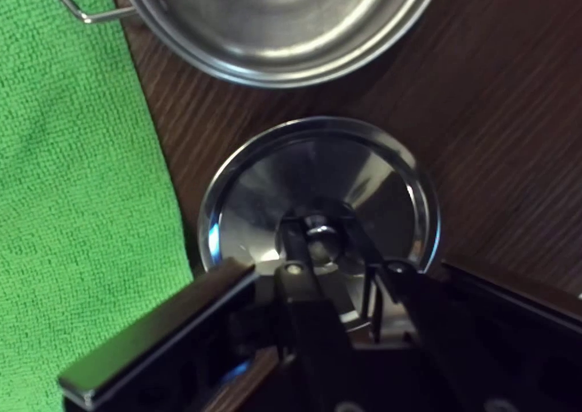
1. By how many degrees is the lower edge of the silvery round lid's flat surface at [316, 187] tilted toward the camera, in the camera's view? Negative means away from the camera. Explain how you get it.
Normal (right, down, forward): x=0.06, y=0.38, z=-0.92
Result: -20
